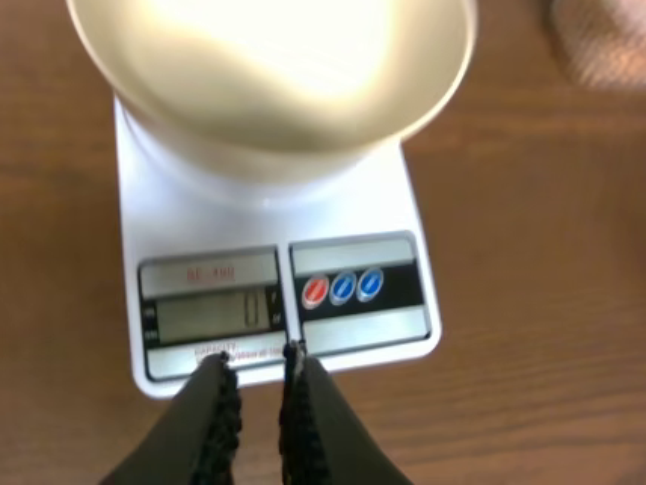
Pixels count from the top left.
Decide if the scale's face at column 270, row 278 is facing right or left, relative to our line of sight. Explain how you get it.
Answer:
Normal (right, down, forward): x=0.28, y=-0.21, z=-0.94
Result: Right.
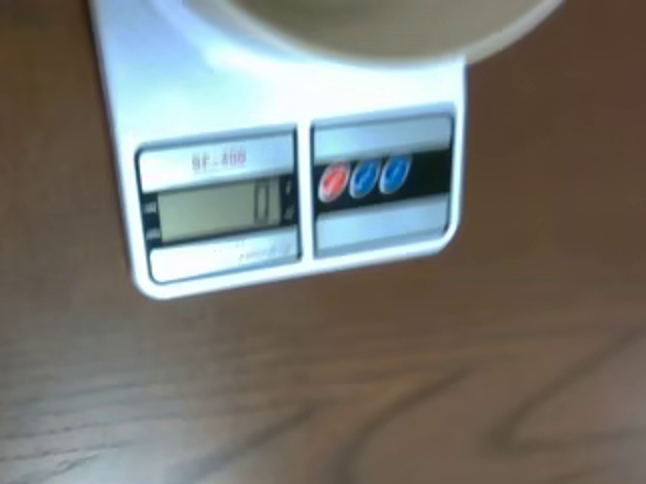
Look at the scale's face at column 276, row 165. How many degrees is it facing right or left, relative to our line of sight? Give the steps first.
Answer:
Normal (right, down, forward): x=0.44, y=0.15, z=-0.89
Result: Right by 22°.
